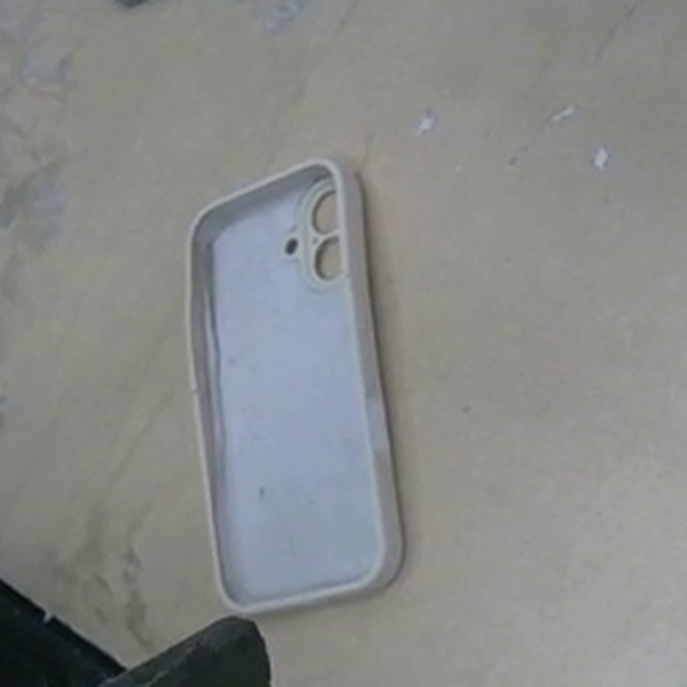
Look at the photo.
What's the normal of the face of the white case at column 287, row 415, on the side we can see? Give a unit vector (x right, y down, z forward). (-0.64, -0.19, -0.74)
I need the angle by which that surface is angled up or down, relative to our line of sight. Up by 11°.
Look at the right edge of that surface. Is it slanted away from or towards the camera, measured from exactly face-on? Towards the camera.
